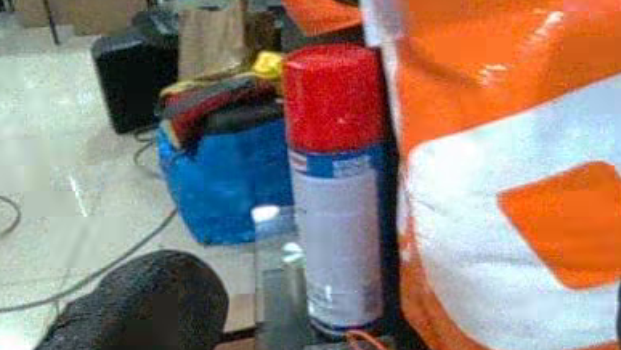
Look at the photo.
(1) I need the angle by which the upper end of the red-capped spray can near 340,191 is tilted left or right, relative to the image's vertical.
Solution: 2 degrees left
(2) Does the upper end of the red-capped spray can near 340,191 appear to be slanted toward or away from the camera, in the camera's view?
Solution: toward the camera
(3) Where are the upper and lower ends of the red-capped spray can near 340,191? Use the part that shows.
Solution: 334,44 and 346,334
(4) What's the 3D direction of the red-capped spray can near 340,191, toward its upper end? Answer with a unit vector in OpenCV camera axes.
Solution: [-0.06, -0.91, -0.42]
